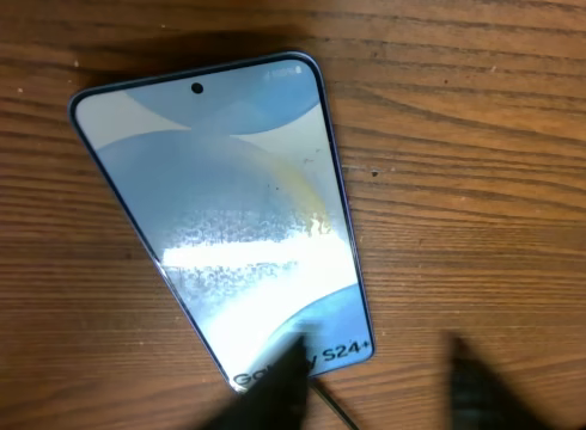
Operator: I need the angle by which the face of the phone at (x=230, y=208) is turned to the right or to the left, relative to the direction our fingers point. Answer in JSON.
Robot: {"direction": "right", "degrees": 13}
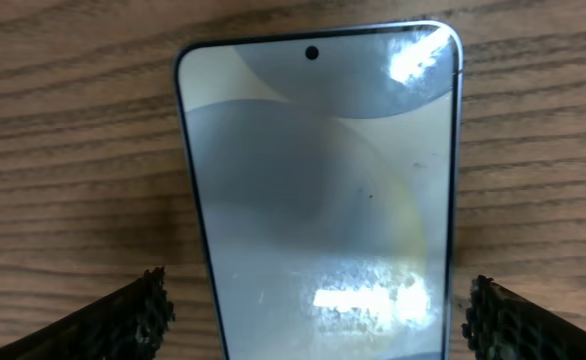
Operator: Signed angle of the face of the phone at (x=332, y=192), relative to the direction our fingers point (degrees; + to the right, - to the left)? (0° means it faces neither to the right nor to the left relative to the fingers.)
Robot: -2
